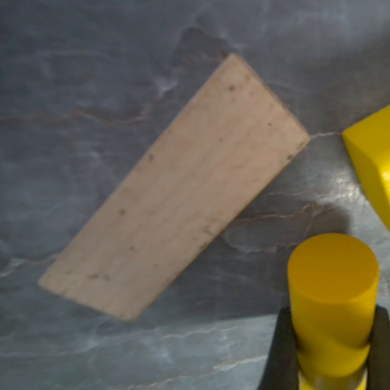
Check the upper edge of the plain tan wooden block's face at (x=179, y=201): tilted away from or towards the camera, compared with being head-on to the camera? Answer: towards the camera
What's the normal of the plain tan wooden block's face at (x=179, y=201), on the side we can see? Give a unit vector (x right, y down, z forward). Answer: (-0.23, 0.46, -0.86)
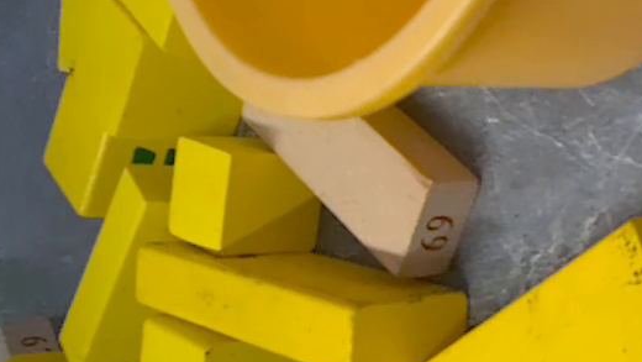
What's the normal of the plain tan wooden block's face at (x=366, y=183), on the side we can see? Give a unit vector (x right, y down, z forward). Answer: (-0.84, 0.00, -0.55)
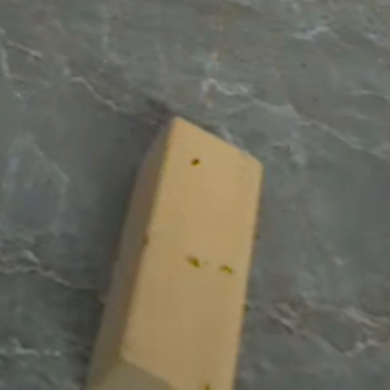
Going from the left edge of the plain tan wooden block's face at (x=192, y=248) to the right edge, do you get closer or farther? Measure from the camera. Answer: farther
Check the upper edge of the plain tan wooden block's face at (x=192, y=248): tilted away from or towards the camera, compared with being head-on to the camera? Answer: away from the camera
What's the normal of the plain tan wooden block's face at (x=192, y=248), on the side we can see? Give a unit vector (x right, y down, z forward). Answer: (0.35, -0.38, -0.86)
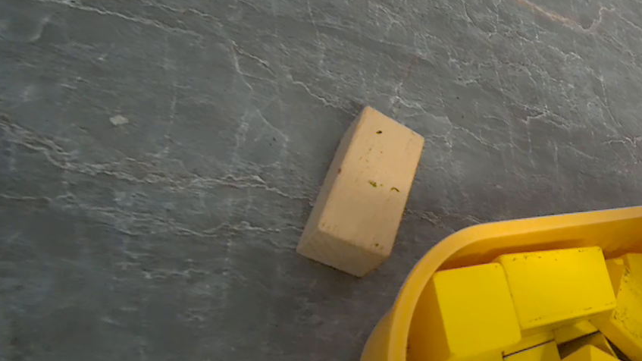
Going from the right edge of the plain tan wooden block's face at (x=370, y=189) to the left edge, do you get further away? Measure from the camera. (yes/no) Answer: no
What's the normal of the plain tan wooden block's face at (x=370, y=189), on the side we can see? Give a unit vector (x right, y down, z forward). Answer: (0.29, -0.38, -0.88)
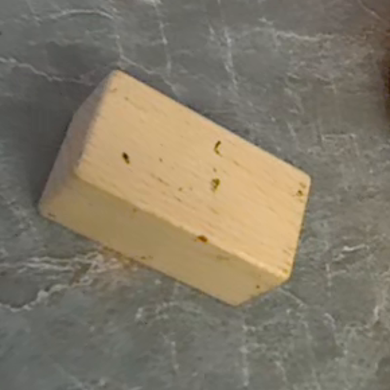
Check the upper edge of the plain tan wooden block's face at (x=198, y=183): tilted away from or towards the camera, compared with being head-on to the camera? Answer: away from the camera
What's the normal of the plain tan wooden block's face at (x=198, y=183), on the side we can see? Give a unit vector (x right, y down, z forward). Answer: (0.43, -0.29, -0.85)
